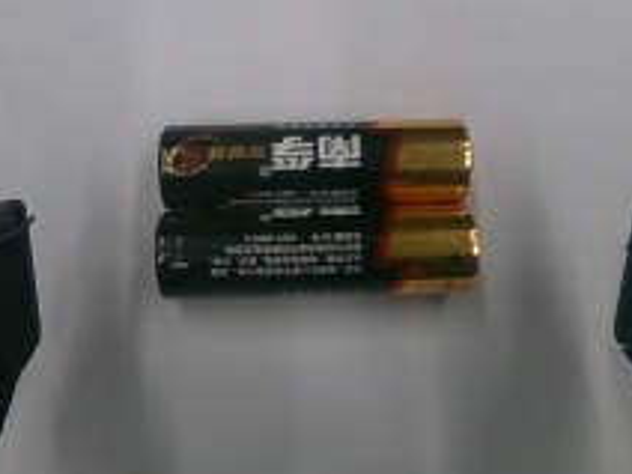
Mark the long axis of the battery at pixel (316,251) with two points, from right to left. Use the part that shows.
(481,249) and (156,253)
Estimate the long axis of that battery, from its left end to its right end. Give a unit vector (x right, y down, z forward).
[1.00, -0.02, 0.05]
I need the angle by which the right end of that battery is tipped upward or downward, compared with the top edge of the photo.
Upward by 1 degree
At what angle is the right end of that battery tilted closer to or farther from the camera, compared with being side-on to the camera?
Farther from the camera by 3 degrees
